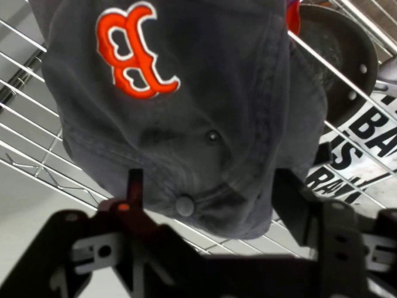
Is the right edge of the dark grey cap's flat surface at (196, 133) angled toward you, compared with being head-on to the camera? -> yes
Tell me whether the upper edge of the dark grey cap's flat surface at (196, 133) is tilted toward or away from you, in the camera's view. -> toward
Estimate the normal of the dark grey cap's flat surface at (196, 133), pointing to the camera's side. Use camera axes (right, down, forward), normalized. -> (-0.26, 0.51, -0.82)
